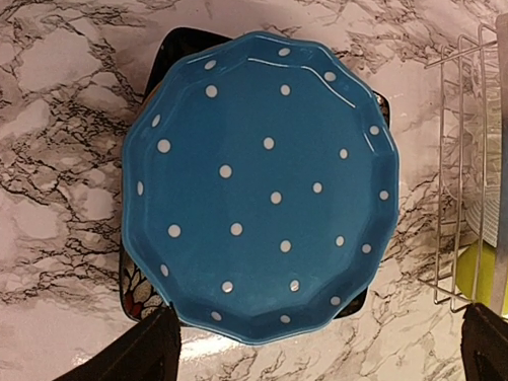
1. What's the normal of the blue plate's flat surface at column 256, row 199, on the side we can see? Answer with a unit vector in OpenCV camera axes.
x=0.40, y=0.06, z=-0.91
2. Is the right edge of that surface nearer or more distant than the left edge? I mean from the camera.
more distant
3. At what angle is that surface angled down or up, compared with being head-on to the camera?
down by 5 degrees
